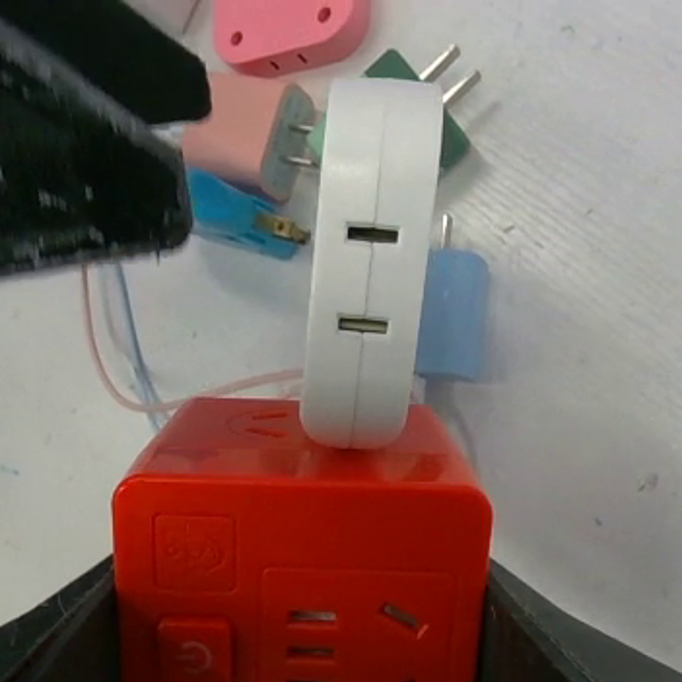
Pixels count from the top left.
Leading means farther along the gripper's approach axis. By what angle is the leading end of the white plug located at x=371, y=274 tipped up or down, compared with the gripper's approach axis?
57 deg up
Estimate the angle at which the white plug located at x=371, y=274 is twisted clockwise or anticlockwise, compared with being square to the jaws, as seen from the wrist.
4 deg clockwise
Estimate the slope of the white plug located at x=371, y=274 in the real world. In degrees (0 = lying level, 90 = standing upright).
14 deg
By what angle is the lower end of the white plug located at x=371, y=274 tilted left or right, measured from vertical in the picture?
4 deg left
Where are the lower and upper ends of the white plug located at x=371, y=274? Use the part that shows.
x=358, y=449 and x=386, y=80
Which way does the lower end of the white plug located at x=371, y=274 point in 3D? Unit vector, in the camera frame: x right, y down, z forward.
x=-0.07, y=0.99, z=0.12
